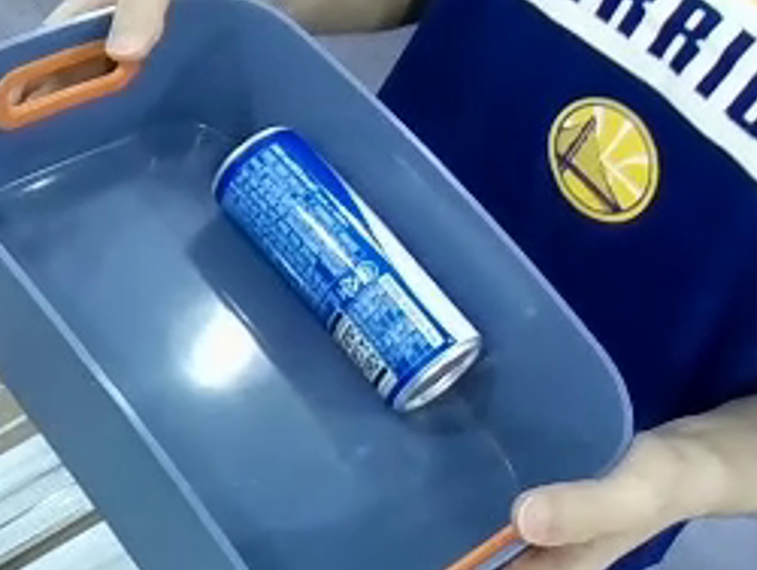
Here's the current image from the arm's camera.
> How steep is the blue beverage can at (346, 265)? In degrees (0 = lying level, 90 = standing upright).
1°
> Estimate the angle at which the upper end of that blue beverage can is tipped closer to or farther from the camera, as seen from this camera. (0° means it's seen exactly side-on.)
farther by 21°
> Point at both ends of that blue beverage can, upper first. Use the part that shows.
(234, 152) and (452, 384)
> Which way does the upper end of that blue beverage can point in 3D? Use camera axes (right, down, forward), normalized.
x=-0.64, y=-0.70, z=0.33
